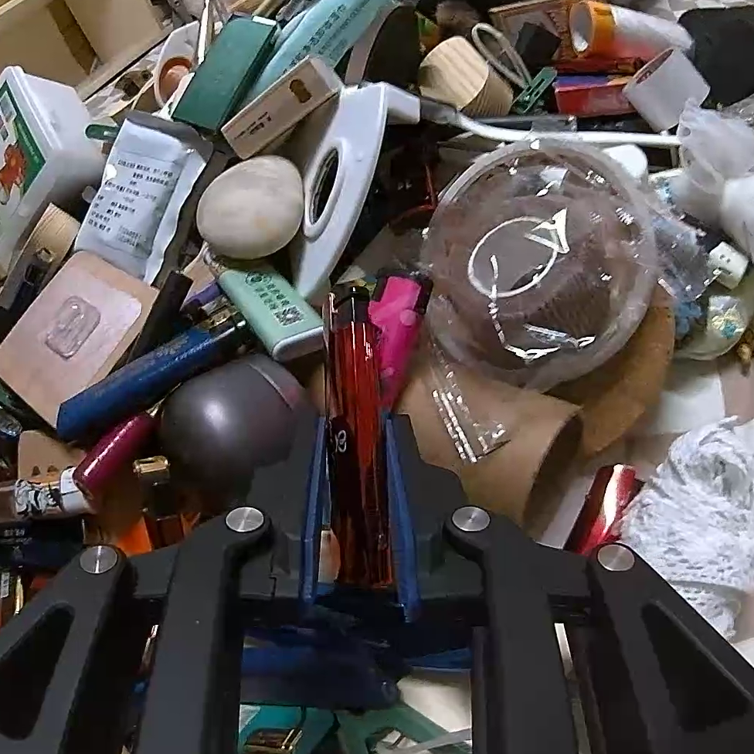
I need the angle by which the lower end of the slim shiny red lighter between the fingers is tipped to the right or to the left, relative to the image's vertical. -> 4 degrees right
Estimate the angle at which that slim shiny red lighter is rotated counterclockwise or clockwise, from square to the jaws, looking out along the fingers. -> 5 degrees CCW
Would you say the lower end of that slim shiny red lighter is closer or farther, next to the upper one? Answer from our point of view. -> closer
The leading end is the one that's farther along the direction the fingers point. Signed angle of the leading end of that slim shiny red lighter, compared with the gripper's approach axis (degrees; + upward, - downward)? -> 46
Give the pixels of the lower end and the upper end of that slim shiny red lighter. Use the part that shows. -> (364,589) and (345,287)
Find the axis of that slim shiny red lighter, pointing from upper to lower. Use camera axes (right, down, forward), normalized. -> x=0.08, y=0.93, z=-0.36
